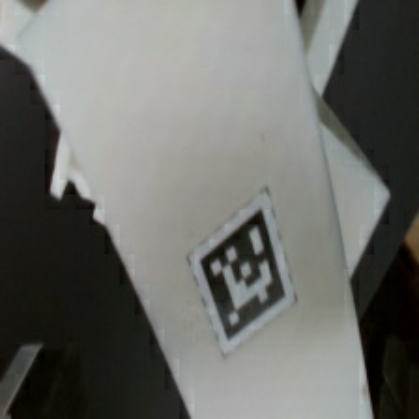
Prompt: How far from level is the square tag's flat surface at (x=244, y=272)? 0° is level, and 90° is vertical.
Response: 3 degrees.

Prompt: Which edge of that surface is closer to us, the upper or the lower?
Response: The upper edge.

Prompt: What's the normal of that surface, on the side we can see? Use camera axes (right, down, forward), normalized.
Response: x=0.10, y=0.42, z=-0.90

